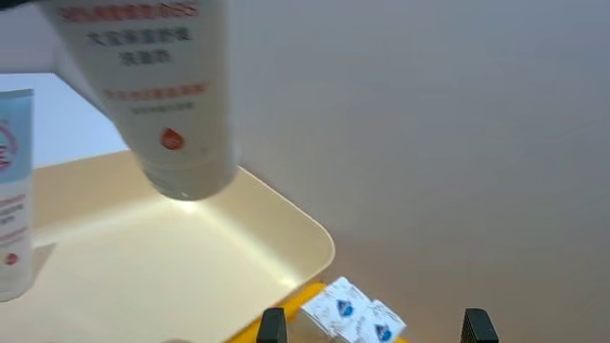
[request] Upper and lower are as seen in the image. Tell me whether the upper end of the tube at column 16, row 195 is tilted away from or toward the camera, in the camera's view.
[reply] Toward.
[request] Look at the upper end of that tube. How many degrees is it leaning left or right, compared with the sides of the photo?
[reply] 0°.
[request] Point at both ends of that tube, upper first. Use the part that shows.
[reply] column 15, row 87 and column 16, row 300
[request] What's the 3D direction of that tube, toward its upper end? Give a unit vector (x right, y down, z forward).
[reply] [0.27, -0.92, -0.28]
